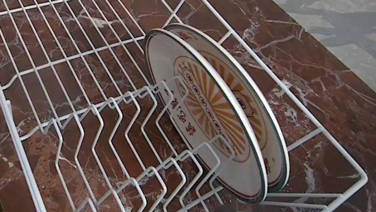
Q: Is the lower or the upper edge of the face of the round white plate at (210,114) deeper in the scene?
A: lower
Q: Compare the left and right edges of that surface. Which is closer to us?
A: right
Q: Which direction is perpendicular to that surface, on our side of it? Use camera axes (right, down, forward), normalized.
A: x=-0.83, y=0.46, z=-0.32
